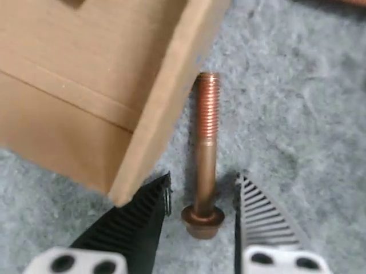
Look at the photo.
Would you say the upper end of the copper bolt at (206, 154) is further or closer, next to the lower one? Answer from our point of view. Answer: closer
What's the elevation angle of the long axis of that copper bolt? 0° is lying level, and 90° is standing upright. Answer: 4 deg
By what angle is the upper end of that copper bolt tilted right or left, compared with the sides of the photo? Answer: 3 deg right
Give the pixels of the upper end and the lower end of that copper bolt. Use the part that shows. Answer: (211, 72) and (202, 239)
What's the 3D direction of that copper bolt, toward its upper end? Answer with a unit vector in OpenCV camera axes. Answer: x=0.03, y=-0.96, z=-0.27
